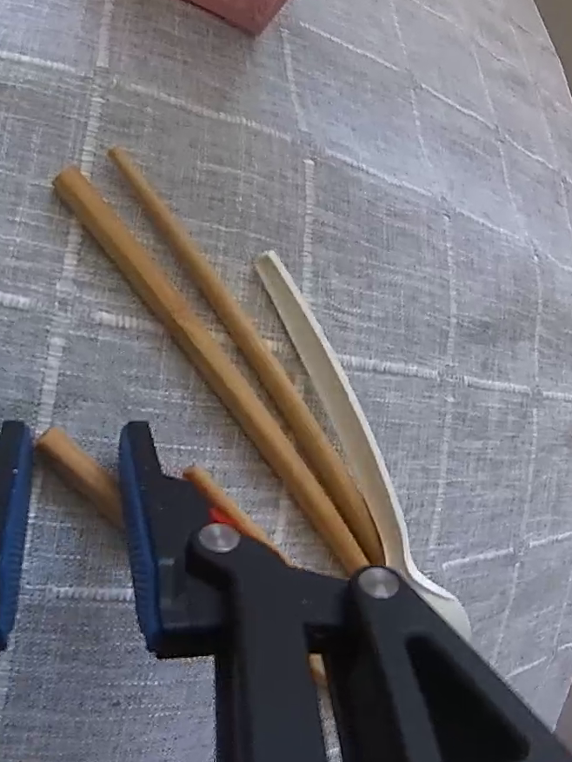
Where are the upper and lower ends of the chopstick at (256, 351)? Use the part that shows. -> (111, 148) and (383, 562)
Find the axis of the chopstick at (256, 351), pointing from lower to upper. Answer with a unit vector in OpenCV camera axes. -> x=-0.53, y=-0.80, z=-0.28
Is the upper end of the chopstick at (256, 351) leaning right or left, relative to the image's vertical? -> Left
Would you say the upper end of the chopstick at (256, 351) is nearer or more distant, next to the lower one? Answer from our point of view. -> Nearer
